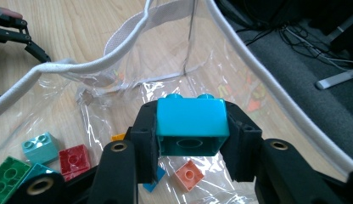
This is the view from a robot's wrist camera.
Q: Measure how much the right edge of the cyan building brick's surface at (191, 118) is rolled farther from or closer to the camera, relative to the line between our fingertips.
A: Closer to the camera by 2°
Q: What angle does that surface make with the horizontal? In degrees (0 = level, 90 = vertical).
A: 12°
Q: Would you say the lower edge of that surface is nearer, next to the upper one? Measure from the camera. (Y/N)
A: Y
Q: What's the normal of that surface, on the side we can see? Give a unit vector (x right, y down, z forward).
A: (0.00, -0.50, -0.87)
